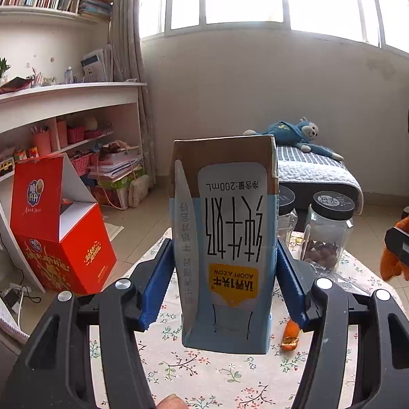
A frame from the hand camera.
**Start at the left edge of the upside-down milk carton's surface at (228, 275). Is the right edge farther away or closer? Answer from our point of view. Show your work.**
Normal (right, down, forward): x=-0.31, y=0.00, z=-0.95
Result: Closer

